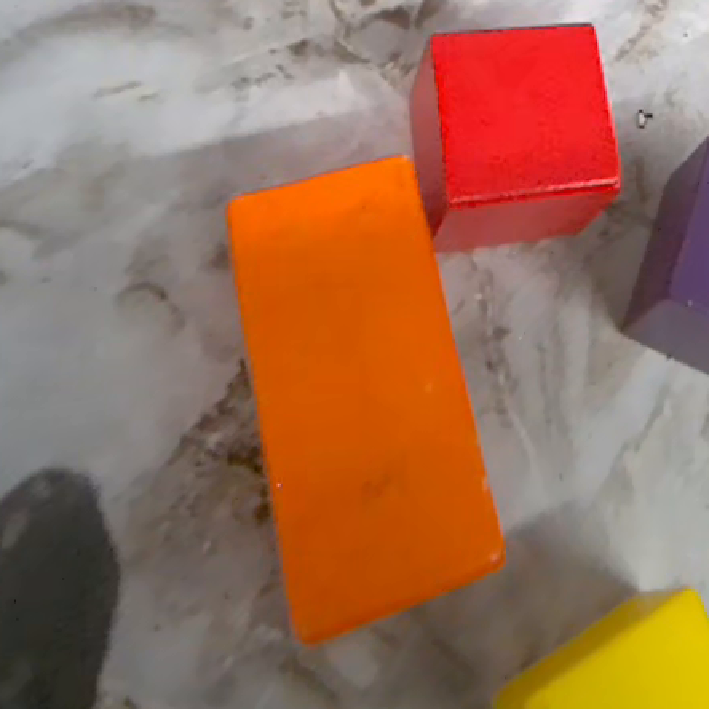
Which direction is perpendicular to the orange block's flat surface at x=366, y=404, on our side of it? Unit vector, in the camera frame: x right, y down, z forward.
(0.03, -0.19, -0.98)
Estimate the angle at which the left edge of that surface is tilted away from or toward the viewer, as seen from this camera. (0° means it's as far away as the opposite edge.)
2° toward
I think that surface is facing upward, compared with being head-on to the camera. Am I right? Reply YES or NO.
YES
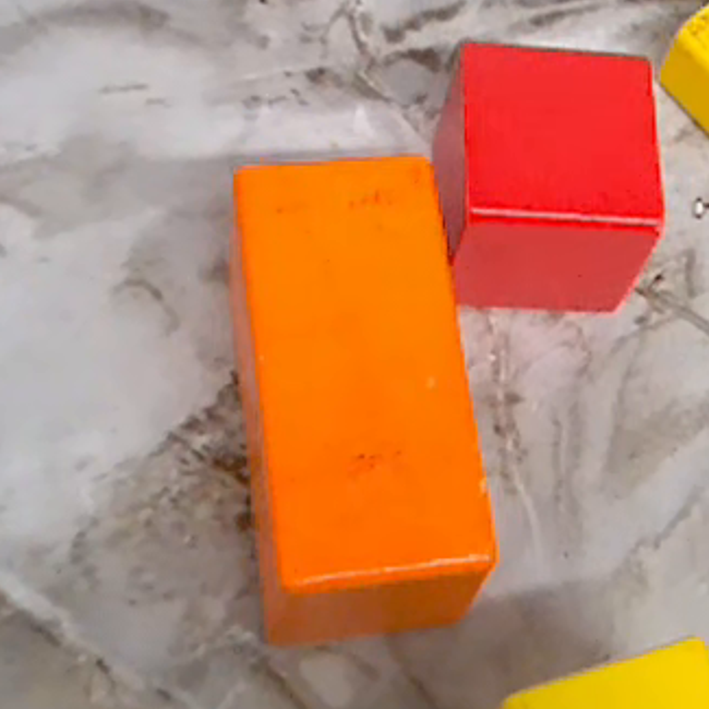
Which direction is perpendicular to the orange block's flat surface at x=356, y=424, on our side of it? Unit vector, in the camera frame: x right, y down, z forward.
(0.11, -0.37, -0.92)
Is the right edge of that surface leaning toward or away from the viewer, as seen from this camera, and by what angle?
7° away
